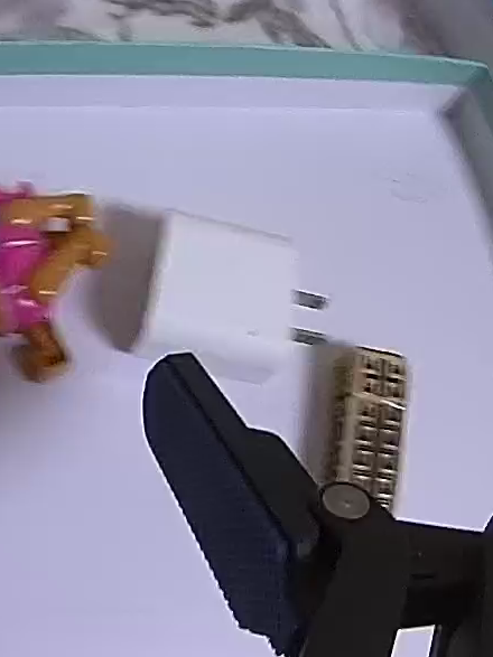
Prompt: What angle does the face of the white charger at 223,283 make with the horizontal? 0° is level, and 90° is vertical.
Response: 1 deg

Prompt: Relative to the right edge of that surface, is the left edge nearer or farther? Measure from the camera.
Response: nearer

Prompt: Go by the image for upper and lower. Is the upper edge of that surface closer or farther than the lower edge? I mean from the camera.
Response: farther

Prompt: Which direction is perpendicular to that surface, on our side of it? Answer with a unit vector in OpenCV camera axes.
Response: x=0.35, y=-0.35, z=-0.87

